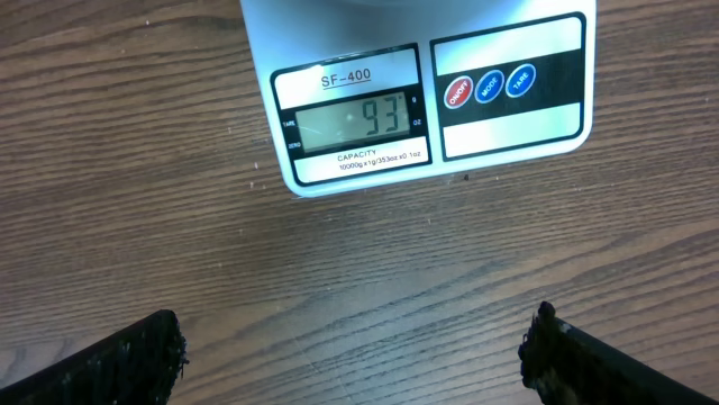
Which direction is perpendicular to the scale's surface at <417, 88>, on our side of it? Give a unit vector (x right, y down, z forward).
[0.00, 0.33, -0.94]
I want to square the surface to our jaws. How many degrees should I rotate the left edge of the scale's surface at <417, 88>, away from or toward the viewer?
0 degrees
